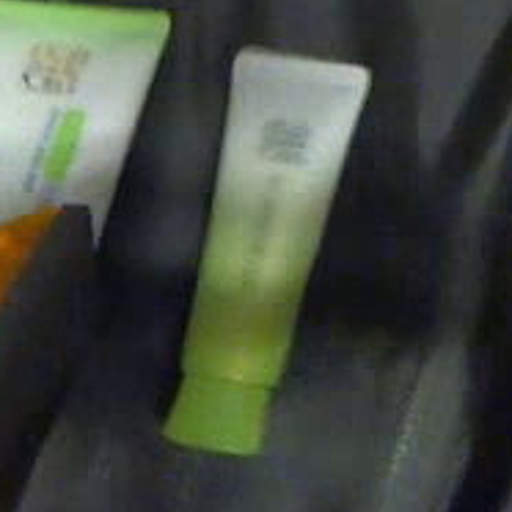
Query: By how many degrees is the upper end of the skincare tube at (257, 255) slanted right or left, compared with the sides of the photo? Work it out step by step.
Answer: Ends: upper (301, 55); lower (211, 451)
Result: 13 deg right
